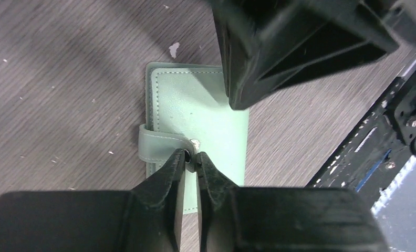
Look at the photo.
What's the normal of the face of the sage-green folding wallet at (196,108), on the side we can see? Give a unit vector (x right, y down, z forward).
(0.38, 0.22, -0.90)
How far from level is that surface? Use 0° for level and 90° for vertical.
3 degrees
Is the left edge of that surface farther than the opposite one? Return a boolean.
False
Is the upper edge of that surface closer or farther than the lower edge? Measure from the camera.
Closer
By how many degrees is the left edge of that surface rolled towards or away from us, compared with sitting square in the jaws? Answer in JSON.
{"direction": "towards", "degrees": 19}
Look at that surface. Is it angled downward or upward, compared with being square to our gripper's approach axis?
Up
